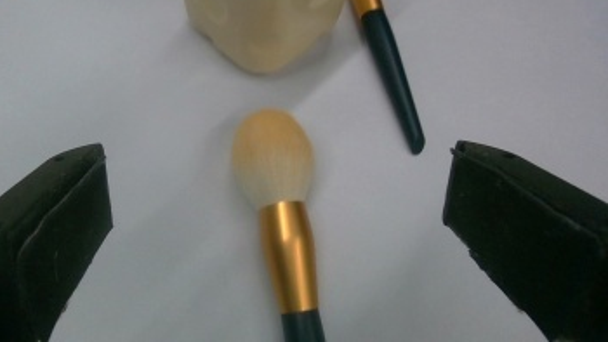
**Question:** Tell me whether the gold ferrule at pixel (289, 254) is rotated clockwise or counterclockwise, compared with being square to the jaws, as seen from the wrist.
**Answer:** CCW.

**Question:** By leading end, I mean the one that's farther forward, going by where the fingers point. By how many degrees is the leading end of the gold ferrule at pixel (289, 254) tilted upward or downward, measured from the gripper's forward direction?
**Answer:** Up by 58°.

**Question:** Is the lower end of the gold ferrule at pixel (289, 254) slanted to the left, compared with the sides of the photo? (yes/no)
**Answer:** No.

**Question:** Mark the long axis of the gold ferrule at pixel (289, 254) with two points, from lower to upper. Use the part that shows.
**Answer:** (300, 311) and (279, 202)

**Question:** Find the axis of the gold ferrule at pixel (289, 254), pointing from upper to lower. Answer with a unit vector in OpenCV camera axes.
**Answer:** x=0.20, y=0.97, z=-0.13

